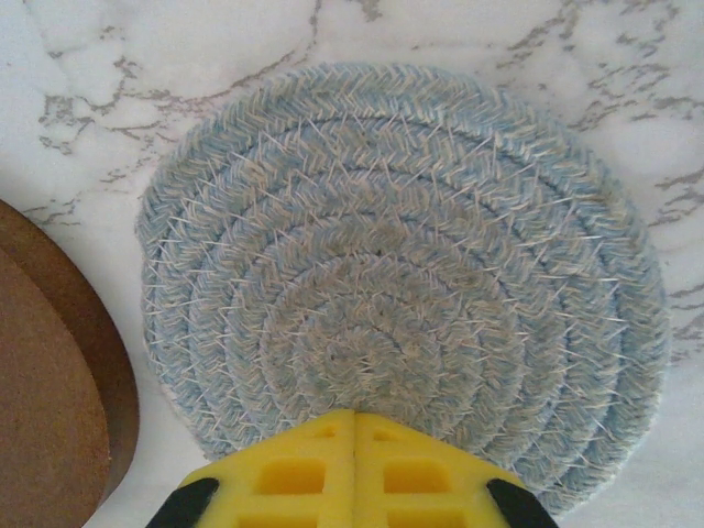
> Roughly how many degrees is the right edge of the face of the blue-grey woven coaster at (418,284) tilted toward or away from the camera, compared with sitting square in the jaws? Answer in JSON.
{"direction": "toward", "degrees": 9}
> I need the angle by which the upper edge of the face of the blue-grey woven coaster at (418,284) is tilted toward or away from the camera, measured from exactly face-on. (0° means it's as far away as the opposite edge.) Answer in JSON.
{"direction": "toward", "degrees": 21}
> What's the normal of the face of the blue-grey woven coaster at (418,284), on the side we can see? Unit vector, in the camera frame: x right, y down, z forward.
[-0.16, 0.31, -0.94]
